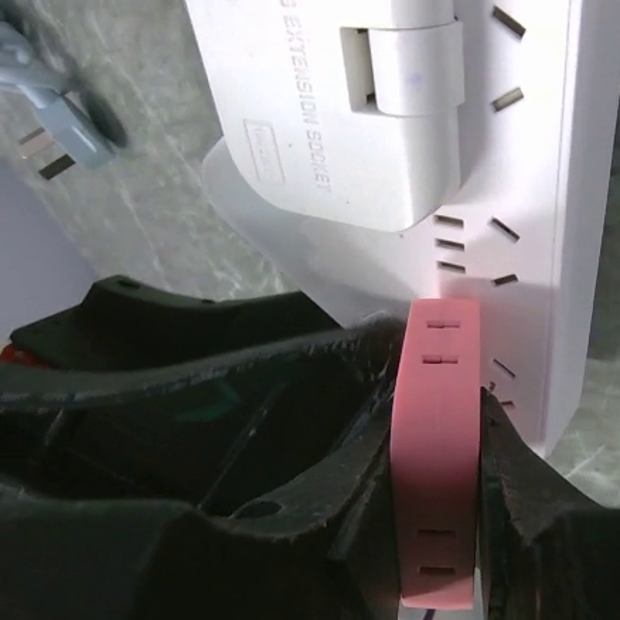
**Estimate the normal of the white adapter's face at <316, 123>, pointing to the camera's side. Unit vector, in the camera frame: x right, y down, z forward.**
[-0.58, 0.57, -0.59]

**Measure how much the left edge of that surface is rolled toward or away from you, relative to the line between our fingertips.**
Away from me by 23 deg.

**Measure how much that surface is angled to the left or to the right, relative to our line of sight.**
To the left by 38 deg.

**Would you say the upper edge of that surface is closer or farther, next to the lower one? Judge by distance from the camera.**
Closer.

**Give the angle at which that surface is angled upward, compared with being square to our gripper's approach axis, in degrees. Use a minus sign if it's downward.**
10

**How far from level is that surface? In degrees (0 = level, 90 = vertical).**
12 deg.

